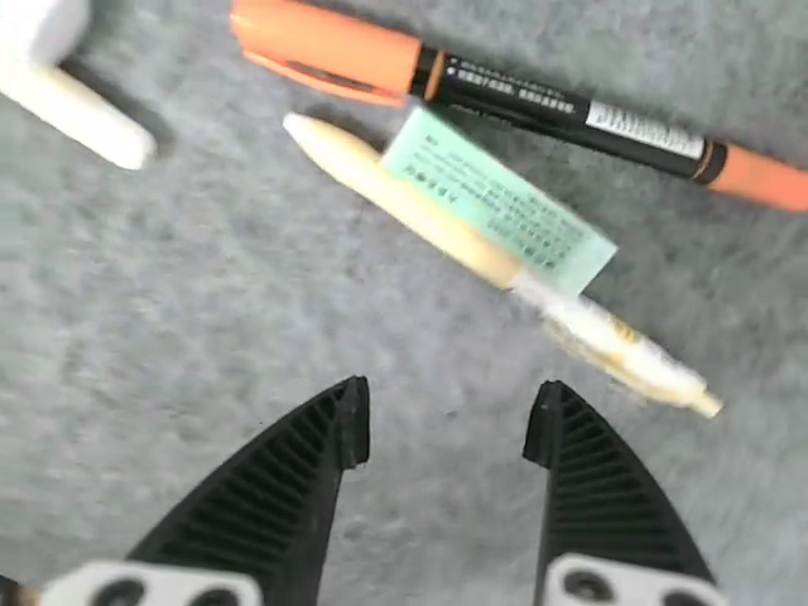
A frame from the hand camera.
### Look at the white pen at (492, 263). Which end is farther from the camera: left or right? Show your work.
Ends: right (712, 418); left (285, 116)
Axis, left to right (right, down, forward): (0.82, 0.53, 0.22)
Result: the right end

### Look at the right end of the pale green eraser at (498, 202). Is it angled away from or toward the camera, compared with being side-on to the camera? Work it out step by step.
Ends: right (599, 272); left (397, 132)
Axis, left to right (right, down, forward): (0.83, 0.51, 0.21)
Result: away from the camera

